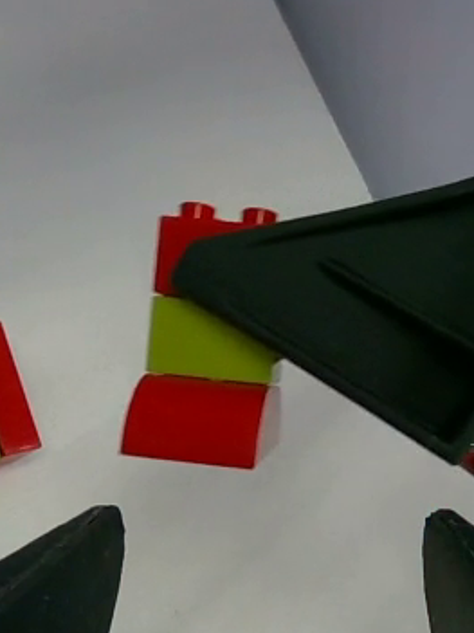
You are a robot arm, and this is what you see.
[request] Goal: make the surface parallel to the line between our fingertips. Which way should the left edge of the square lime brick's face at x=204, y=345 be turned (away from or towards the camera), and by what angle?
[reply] Turn it towards the camera by 6 deg
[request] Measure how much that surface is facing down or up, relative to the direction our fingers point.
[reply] Up by 42 deg
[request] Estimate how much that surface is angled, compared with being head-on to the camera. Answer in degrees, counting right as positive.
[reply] -14
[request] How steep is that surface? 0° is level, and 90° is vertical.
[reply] 56 deg
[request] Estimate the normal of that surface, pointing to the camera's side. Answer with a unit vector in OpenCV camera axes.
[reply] x=-0.20, y=-0.03, z=-0.98
